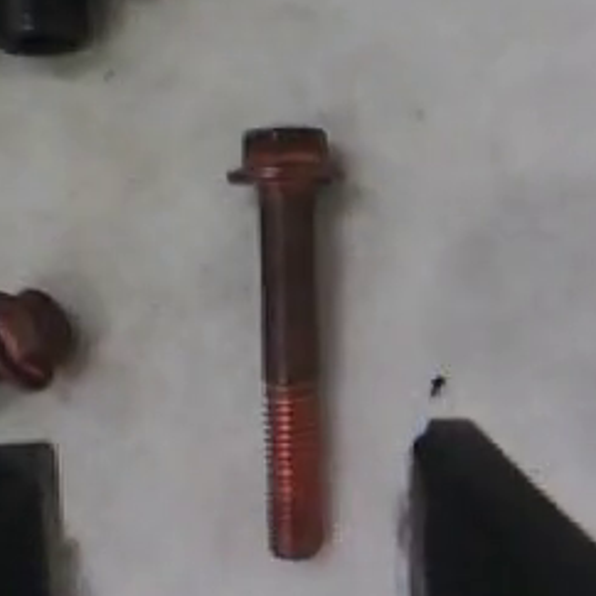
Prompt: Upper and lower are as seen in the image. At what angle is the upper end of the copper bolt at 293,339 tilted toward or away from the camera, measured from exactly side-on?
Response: Toward by 3°.

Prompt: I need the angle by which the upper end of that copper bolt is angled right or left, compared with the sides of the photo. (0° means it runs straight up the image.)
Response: Left by 2°.

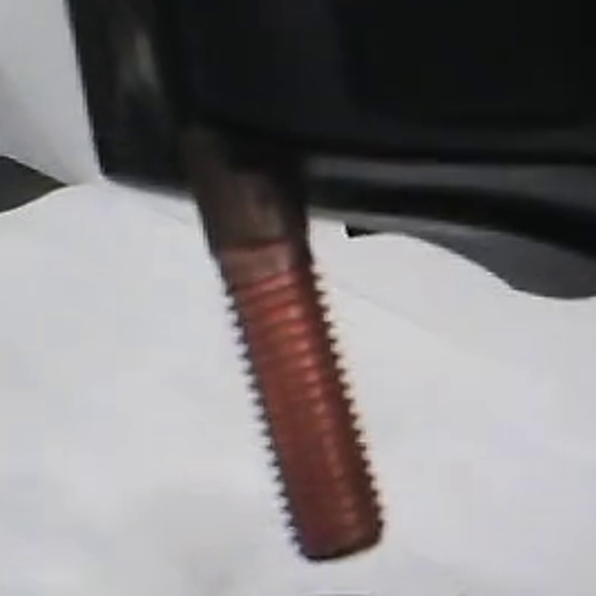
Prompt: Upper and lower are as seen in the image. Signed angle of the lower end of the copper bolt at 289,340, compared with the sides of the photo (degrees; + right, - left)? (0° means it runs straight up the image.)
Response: 15

